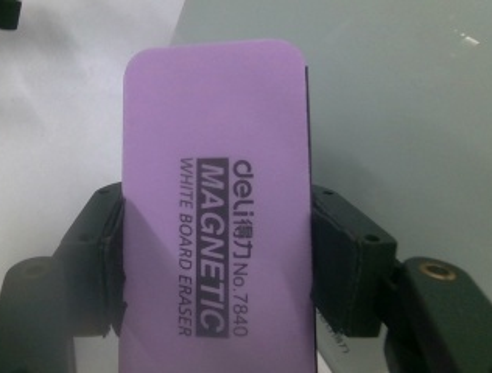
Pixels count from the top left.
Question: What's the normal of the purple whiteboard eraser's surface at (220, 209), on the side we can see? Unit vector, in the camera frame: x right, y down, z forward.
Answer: (0.03, -0.11, -0.99)

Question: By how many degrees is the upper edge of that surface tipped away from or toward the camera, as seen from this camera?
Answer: 3° away from the camera

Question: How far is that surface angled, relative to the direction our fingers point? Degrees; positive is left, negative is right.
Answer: 10

